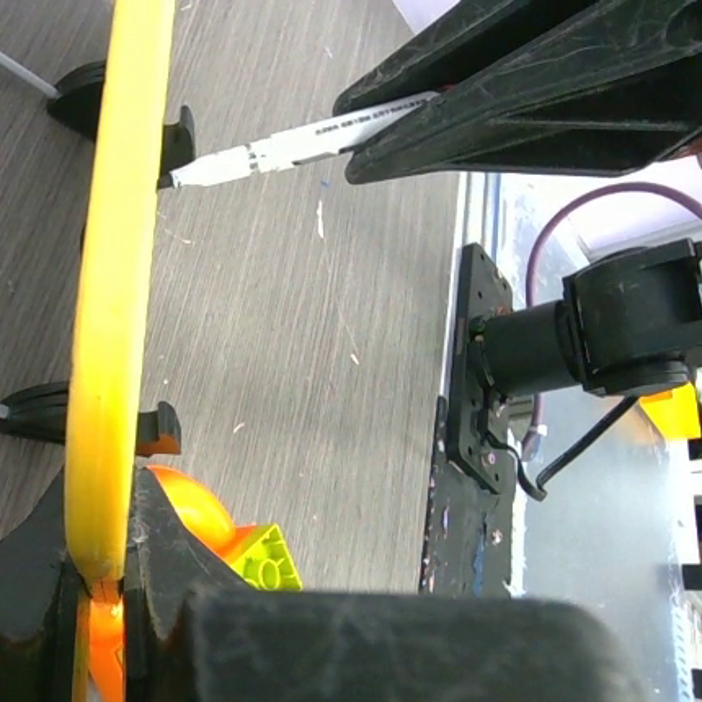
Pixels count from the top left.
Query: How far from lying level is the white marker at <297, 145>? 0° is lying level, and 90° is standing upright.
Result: 49 degrees
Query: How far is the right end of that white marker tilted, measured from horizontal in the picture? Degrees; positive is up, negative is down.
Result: 16
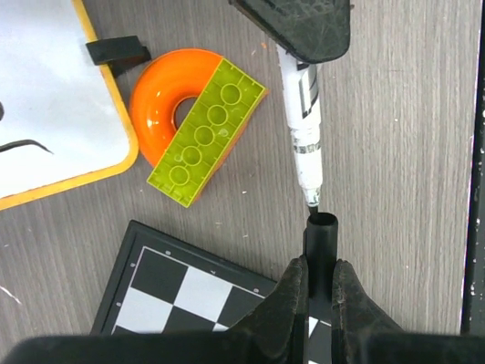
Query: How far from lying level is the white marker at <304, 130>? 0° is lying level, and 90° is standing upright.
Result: 23 degrees
